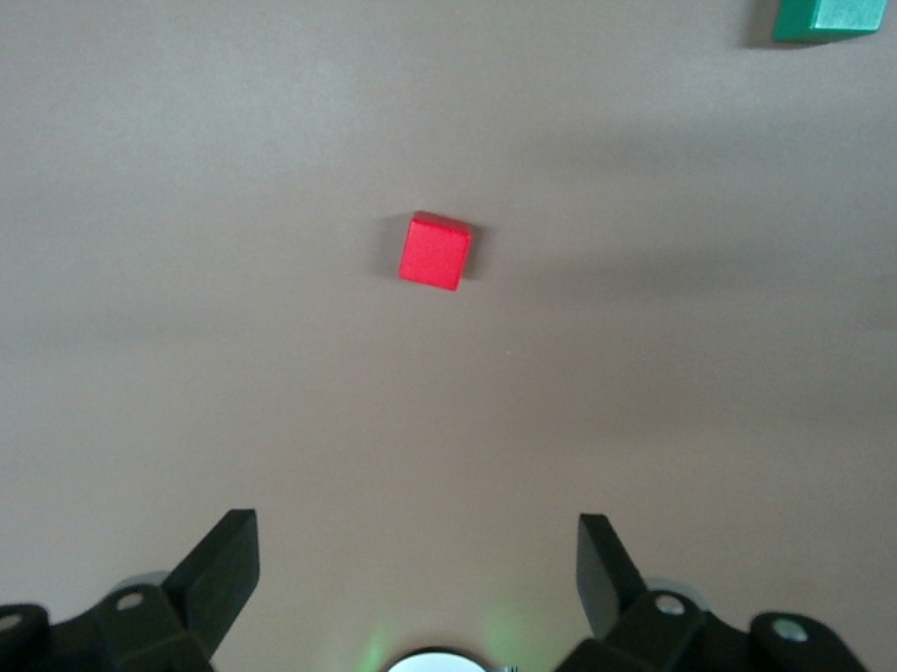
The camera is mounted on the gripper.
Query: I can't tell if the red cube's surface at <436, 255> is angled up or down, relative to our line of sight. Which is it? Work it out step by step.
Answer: Normal (right, down, forward): (-0.04, 0.29, -0.96)
Result: down
